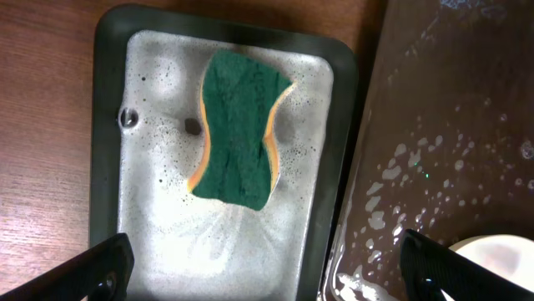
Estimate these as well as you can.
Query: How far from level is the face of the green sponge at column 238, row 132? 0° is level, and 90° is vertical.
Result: 2°
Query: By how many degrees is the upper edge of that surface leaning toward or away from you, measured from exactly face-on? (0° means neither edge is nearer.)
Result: 3° toward
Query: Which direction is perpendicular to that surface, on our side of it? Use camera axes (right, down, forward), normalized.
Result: (0.12, 0.13, -0.98)
